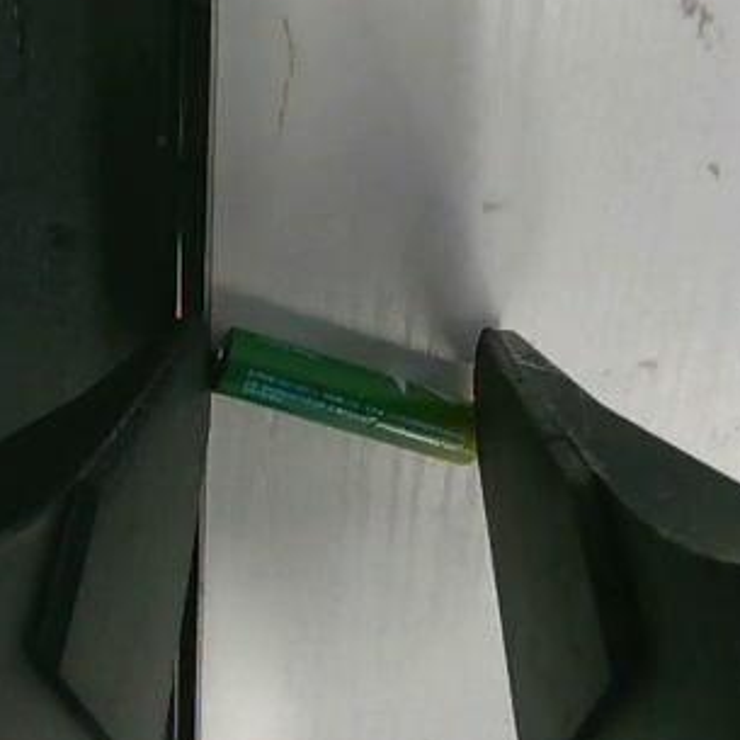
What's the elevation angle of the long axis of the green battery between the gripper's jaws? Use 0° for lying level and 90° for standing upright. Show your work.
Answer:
Ends: right (x=479, y=437); left (x=215, y=358)
Axis, left to right (right, down, forward): [0.92, 0.28, 0.29]
Up: [0.10, 0.55, -0.83]
Result: 0 degrees
